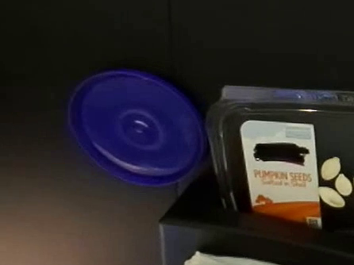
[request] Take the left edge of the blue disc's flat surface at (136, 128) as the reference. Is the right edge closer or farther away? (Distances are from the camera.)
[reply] Closer.
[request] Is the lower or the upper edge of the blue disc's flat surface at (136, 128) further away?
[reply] The lower edge.
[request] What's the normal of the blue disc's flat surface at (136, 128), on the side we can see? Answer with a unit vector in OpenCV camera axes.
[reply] (-0.45, 0.45, -0.77)
